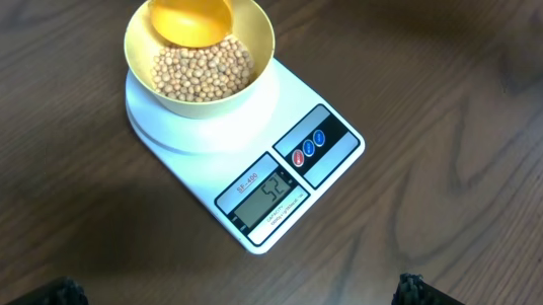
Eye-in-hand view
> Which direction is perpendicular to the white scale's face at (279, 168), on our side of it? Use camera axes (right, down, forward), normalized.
[0.18, -0.34, -0.92]
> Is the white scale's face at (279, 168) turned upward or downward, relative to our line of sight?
Up.
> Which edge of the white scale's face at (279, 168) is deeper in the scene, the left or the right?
Right.
